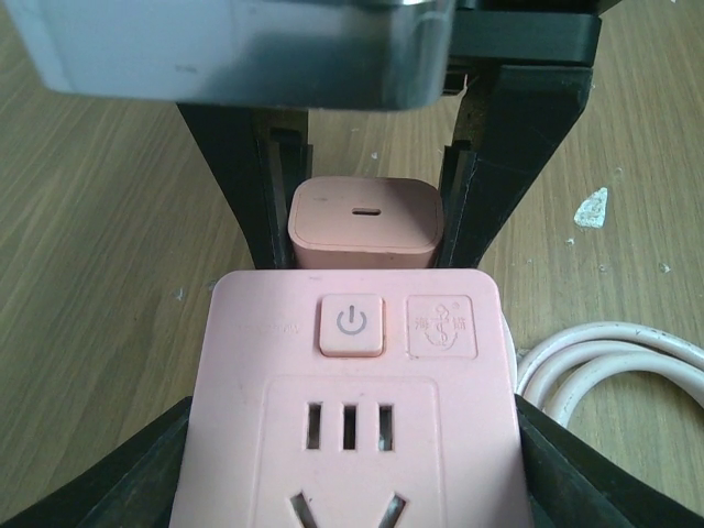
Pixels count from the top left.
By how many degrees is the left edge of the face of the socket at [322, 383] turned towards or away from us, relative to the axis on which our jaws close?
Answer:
2 degrees away
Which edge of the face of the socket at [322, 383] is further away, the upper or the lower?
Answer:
upper
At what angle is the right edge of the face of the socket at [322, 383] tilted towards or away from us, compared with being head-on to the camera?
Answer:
6 degrees towards
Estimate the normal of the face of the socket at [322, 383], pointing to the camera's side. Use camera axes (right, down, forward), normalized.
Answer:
(-0.04, -0.50, -0.86)
